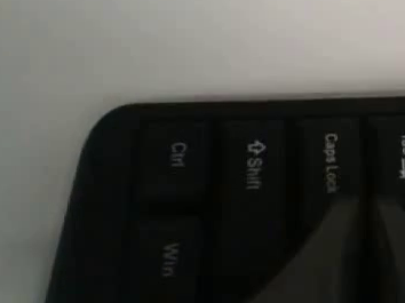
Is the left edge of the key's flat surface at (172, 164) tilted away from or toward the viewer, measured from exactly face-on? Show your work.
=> Normal (right, down, forward): x=-0.27, y=-0.36, z=-0.89
Result: away
